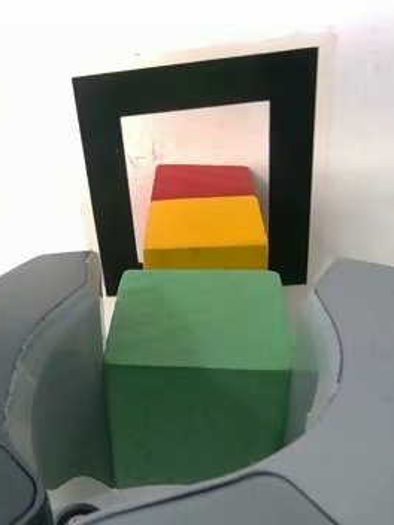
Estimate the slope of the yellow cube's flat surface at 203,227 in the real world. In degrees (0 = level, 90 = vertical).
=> 88 deg.
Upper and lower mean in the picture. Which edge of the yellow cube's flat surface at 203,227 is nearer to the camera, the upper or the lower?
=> Lower.
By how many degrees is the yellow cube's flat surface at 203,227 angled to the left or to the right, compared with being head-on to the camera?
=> 4 deg left.
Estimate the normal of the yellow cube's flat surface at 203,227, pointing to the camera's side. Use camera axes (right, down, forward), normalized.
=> [-0.04, -0.86, -0.51]
